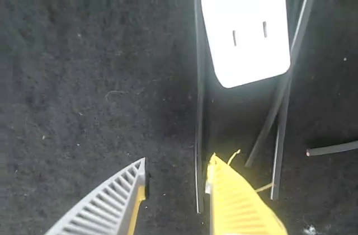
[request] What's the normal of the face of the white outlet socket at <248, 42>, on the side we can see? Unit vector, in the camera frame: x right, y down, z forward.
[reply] [-0.01, 0.36, -0.93]
